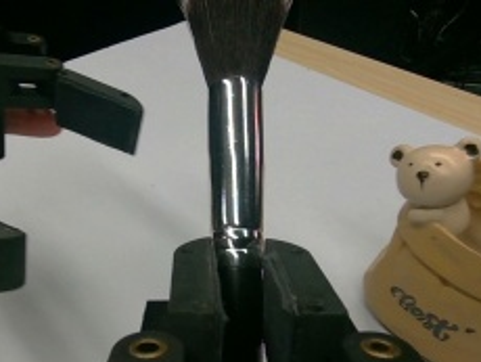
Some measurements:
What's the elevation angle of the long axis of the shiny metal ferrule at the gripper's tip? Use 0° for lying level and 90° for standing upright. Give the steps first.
Ends: upper (x=232, y=76); lower (x=239, y=265)
Axis, lower to upper (right, down, forward): (-0.04, -0.97, 0.22)
Up: (0.00, -0.80, -0.60)
Result: 40 degrees

